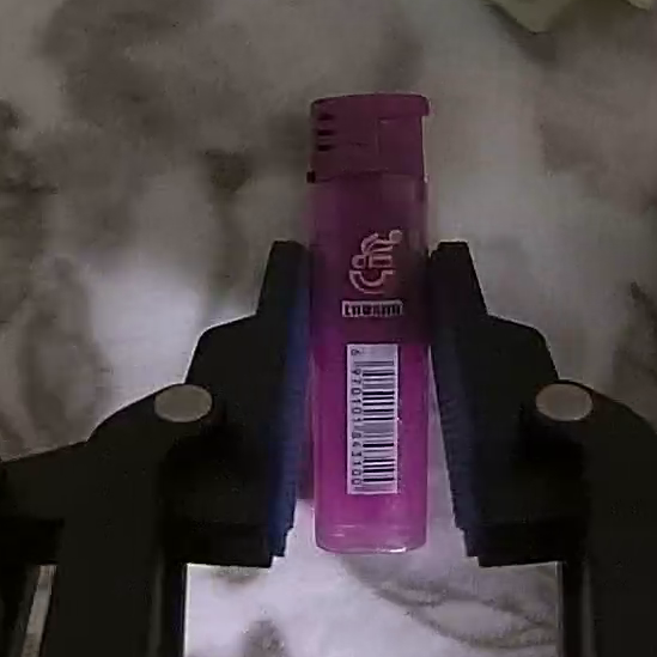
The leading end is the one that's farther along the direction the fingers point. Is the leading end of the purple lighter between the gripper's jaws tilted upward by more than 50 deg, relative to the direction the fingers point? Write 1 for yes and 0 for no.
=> 1
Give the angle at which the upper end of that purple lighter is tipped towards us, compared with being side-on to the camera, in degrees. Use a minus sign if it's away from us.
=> 4
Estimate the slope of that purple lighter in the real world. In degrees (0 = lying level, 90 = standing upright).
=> 4 deg
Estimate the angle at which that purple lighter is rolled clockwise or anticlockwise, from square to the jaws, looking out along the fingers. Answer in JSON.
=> {"direction": "anticlockwise", "degrees": 1}
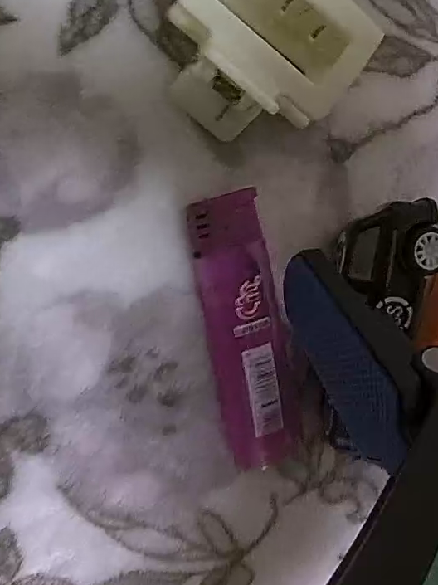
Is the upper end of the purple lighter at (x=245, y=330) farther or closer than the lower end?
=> Closer
